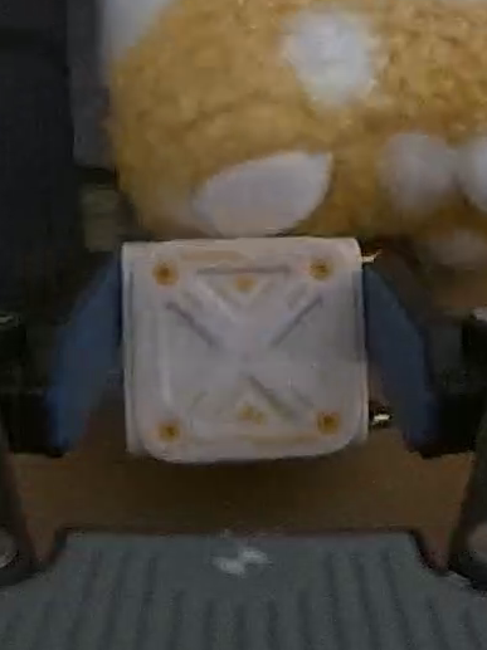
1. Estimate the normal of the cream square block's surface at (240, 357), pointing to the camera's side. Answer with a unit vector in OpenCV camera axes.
[0.00, 0.05, -1.00]
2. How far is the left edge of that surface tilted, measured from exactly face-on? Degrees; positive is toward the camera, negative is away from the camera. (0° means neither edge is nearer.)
0
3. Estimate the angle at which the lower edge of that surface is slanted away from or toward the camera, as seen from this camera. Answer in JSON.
{"direction": "away", "degrees": 5}
